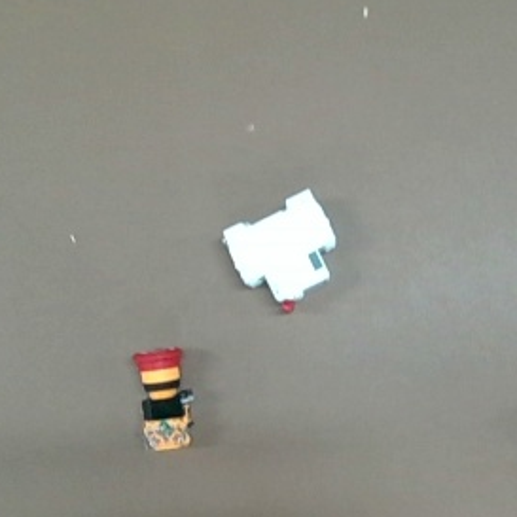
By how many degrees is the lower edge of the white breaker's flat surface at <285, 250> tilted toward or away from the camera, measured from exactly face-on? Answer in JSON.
{"direction": "toward", "degrees": 6}
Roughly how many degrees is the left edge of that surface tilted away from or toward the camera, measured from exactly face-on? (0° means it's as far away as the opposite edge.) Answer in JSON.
{"direction": "away", "degrees": 5}
